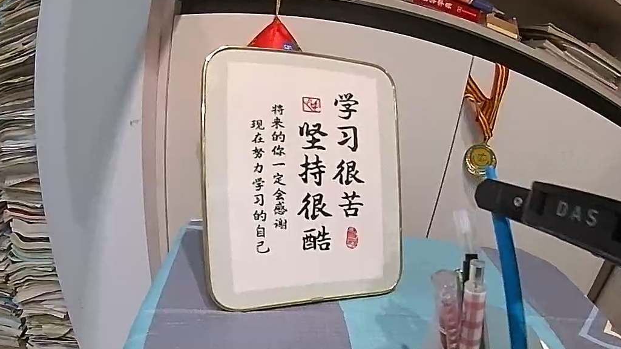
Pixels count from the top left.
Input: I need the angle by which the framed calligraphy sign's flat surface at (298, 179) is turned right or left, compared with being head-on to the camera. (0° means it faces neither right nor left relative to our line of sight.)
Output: 20° right
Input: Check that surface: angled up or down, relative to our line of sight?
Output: up
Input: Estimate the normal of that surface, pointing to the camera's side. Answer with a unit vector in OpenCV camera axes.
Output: (0.37, -0.15, -0.92)
